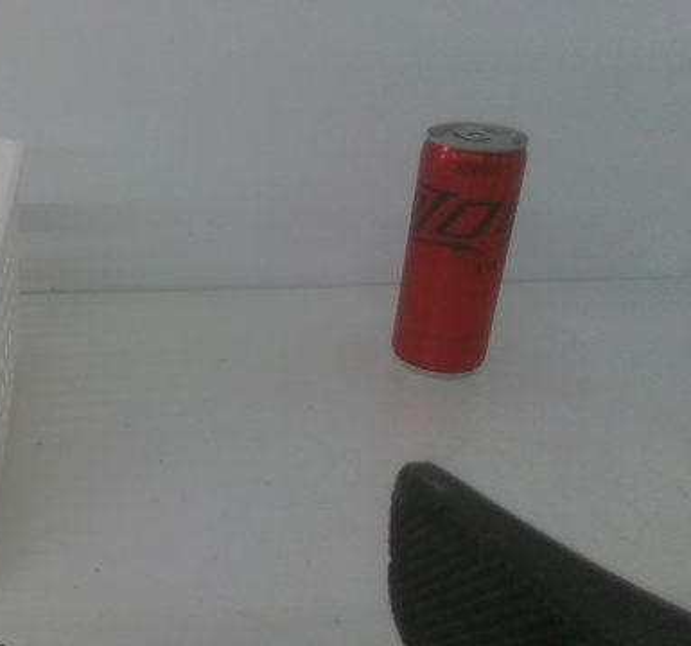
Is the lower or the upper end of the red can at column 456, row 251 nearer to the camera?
upper
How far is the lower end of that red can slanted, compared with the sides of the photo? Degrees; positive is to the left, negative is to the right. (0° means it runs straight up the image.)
12
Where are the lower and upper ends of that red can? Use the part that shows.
column 430, row 373 and column 484, row 123
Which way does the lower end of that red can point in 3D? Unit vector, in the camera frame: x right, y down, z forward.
[-0.10, 0.81, 0.58]
